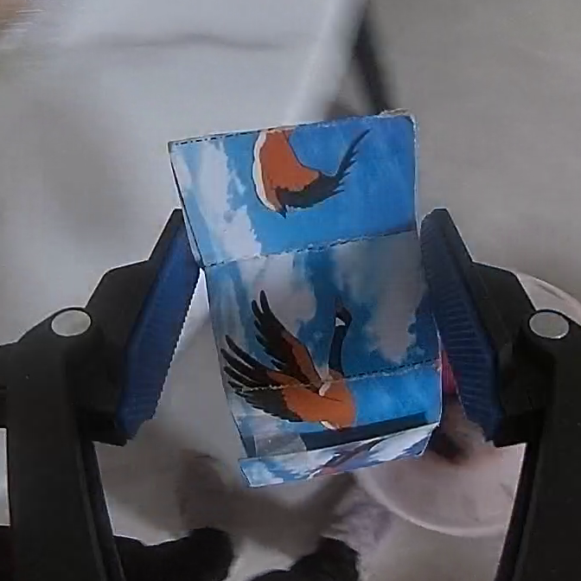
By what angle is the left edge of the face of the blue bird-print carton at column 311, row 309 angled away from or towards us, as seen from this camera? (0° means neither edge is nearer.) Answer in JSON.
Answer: {"direction": "towards", "degrees": 6}
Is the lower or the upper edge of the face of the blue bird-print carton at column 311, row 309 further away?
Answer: lower
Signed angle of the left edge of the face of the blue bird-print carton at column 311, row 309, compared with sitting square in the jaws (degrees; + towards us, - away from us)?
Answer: 5
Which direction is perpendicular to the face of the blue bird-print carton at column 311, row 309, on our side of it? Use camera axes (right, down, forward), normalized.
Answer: (0.06, 0.35, -0.93)
